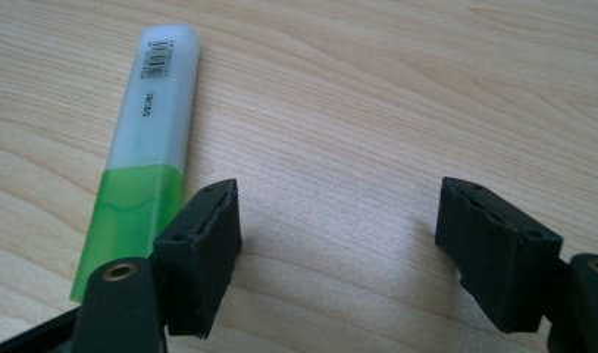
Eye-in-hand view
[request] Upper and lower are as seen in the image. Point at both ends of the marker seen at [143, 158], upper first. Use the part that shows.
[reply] [177, 21] and [110, 301]
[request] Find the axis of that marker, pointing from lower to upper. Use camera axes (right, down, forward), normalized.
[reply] x=-0.05, y=-0.86, z=0.51
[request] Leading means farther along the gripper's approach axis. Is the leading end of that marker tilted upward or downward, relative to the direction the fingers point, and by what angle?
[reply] up by 41°
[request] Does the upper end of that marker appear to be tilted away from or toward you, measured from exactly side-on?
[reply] away
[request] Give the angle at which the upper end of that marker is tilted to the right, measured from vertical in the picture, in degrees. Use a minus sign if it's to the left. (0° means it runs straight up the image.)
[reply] 13
